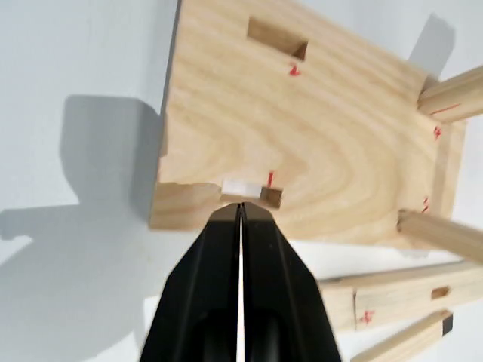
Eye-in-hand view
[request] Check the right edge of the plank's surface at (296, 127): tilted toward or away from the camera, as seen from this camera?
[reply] Away
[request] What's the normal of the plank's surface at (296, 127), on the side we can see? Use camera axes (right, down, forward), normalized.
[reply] [0.35, 0.01, -0.94]
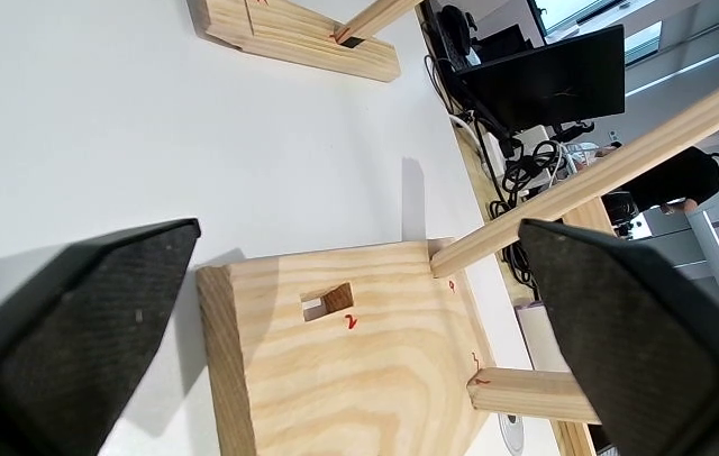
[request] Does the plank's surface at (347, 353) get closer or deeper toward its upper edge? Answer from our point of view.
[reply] Deeper
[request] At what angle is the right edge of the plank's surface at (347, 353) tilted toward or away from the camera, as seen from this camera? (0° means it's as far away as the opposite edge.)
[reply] 48 deg away
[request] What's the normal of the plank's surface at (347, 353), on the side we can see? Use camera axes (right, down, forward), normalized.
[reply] [0.76, -0.31, -0.57]
